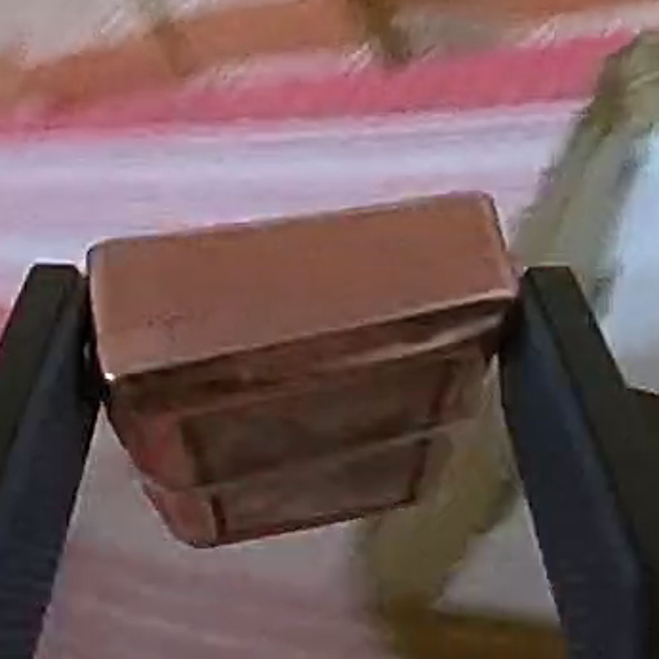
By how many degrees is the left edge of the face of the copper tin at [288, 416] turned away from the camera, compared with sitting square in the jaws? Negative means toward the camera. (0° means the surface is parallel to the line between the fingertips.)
-13
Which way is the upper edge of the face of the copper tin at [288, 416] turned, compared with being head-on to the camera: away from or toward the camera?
toward
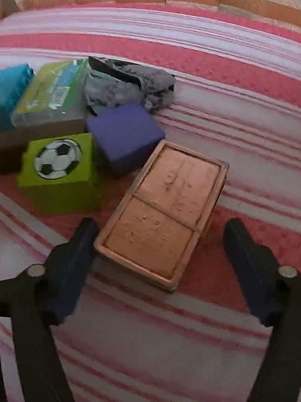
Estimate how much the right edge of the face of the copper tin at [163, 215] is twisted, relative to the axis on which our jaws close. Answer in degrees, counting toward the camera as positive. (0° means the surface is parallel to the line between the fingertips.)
-1
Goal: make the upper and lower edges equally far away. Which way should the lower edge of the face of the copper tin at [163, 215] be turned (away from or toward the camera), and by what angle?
turn it away from the camera by 23 deg
